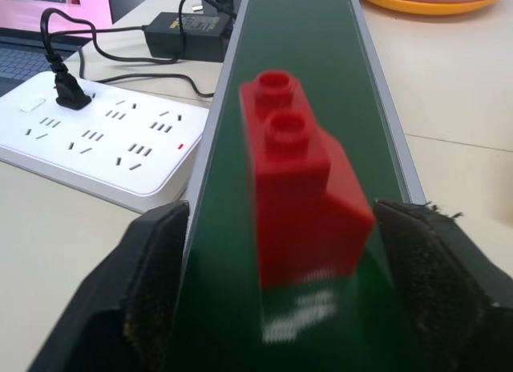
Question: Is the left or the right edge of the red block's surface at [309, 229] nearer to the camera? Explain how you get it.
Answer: Normal (right, down, forward): (0.11, 0.62, -0.78)
Result: left

